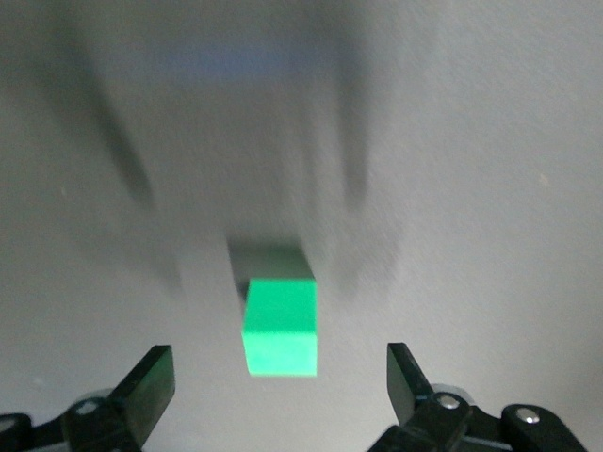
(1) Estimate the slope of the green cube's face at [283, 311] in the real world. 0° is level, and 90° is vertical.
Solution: 86°
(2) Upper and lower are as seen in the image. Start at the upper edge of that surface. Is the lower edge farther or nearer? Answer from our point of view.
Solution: Nearer
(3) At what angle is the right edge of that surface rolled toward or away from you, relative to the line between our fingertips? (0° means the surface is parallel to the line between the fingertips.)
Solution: Away by 3°
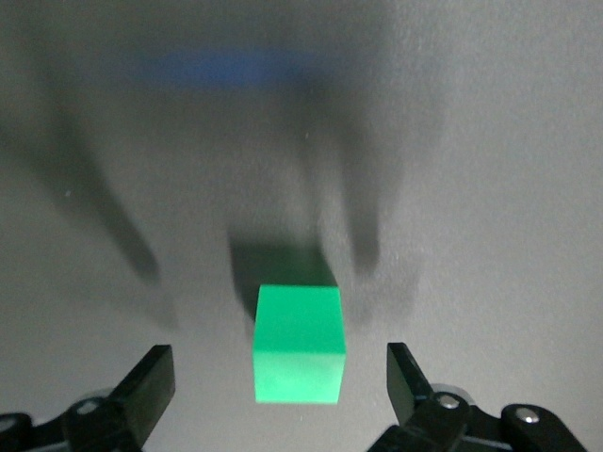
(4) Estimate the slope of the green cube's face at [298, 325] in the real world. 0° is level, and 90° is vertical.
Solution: 86°
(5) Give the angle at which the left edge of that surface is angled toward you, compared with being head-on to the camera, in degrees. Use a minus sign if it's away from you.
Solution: 2
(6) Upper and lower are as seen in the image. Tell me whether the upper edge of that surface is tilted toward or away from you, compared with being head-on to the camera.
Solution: Away
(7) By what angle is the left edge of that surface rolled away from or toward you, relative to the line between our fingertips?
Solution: Toward by 4°
